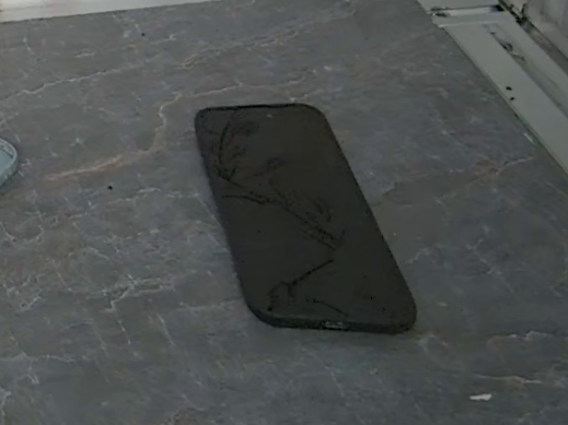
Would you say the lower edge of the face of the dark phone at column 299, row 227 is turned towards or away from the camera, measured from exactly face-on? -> towards
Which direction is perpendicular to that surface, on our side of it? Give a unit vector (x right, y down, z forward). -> x=0.04, y=-0.65, z=-0.76
